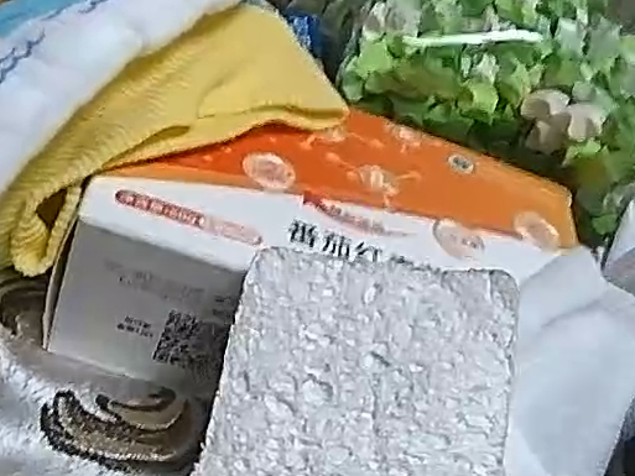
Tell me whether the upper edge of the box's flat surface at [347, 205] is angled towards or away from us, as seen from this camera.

Away.

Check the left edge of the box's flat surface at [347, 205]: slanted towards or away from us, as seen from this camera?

Towards.

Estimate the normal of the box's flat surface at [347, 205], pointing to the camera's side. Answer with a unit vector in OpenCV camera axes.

x=0.36, y=-0.69, z=-0.62

